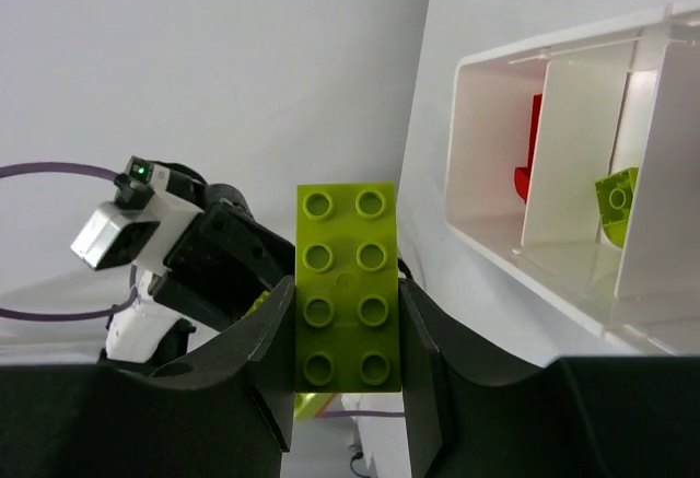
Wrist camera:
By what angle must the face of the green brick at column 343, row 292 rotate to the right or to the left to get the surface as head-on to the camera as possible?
turn it right by 4 degrees

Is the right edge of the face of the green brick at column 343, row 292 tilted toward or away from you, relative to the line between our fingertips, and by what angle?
toward by 2 degrees

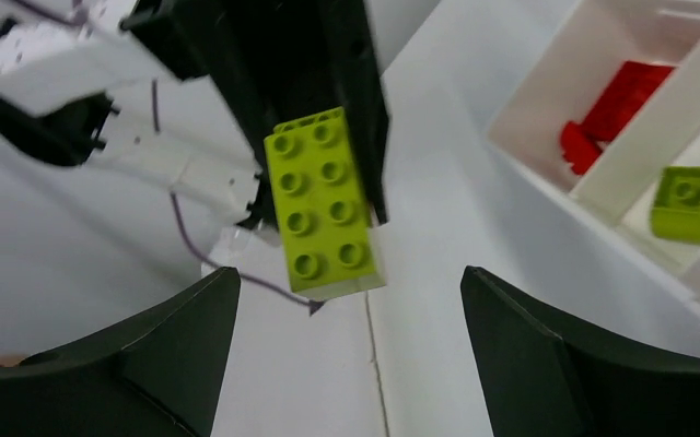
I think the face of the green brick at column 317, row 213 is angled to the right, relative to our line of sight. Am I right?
no

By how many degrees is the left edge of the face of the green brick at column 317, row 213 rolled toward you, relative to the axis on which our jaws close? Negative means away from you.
-10

